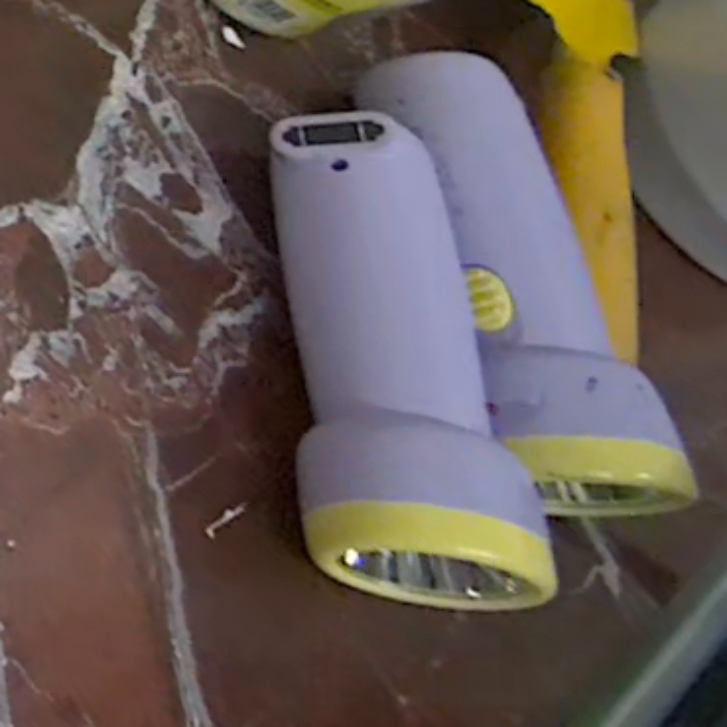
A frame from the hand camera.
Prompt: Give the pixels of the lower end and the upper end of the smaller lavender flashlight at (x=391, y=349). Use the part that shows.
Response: (x=449, y=608) and (x=337, y=112)

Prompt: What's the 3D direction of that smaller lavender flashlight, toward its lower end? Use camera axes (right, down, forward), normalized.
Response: x=0.07, y=0.93, z=-0.37

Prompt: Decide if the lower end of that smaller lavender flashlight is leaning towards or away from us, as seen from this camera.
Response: Towards us.

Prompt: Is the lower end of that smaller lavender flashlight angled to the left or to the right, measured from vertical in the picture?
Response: To the right.

